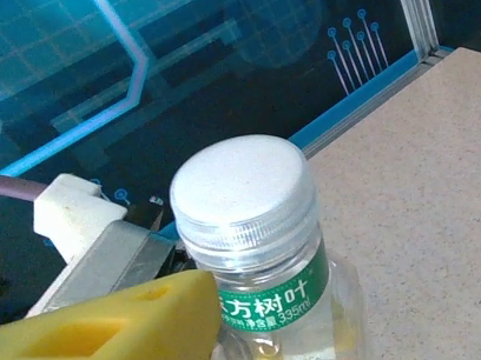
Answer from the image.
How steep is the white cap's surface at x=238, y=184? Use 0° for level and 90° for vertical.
14°

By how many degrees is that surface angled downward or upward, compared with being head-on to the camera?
Up by 49°

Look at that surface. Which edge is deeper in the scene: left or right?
Left

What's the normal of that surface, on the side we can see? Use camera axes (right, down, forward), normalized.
x=-0.22, y=-0.74, z=-0.64

